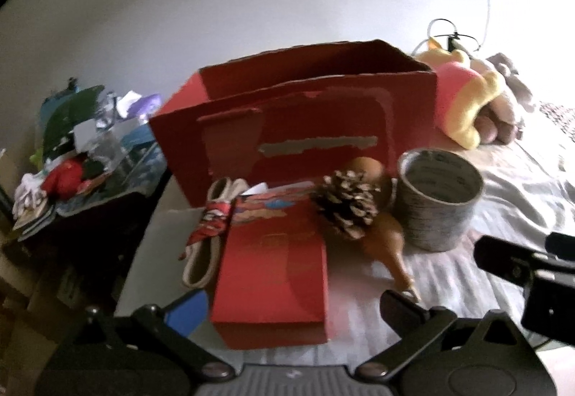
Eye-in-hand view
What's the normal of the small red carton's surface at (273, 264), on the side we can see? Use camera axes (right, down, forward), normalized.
[-0.18, -0.73, -0.66]
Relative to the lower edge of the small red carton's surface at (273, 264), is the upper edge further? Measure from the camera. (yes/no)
yes
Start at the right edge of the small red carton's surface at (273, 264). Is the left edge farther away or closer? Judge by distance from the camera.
farther away
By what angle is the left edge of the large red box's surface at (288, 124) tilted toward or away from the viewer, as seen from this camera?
0 degrees
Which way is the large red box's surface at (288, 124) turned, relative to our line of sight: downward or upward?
down
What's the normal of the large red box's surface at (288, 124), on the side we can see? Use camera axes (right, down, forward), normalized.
[0.00, 0.66, -0.75]
